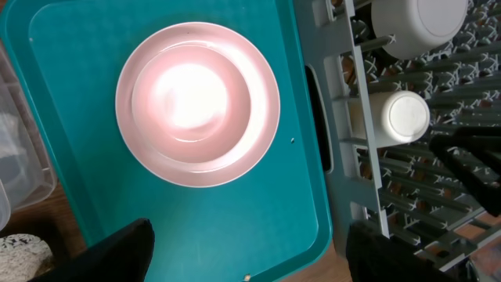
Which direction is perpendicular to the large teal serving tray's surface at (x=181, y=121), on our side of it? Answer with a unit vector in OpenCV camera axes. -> x=0.33, y=0.12, z=-0.94
